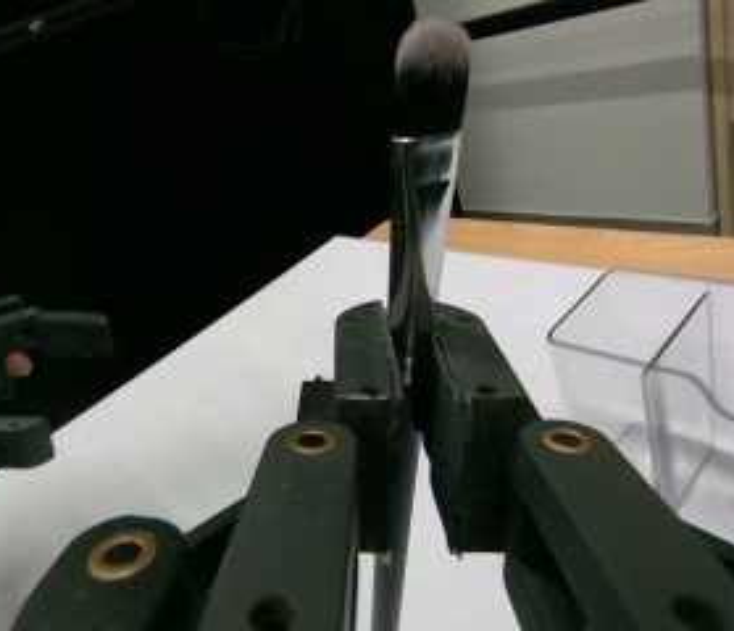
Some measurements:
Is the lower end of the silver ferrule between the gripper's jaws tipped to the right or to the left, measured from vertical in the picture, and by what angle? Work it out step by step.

Ends: lower (407, 382); upper (428, 131)
Result: 5 deg left

